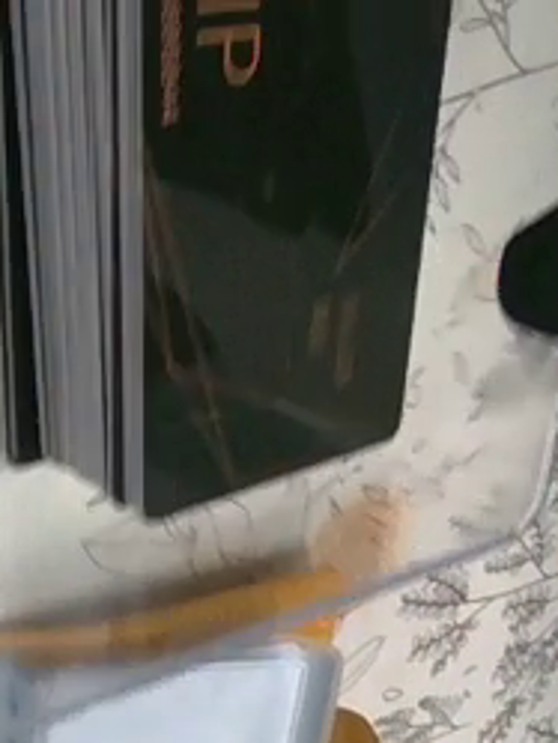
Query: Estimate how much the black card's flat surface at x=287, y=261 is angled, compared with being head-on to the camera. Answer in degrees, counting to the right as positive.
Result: 42
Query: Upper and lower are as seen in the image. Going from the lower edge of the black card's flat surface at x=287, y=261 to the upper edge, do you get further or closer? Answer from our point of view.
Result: Closer.
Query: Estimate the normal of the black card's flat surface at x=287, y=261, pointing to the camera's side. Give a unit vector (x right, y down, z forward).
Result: (0.65, 0.31, -0.70)
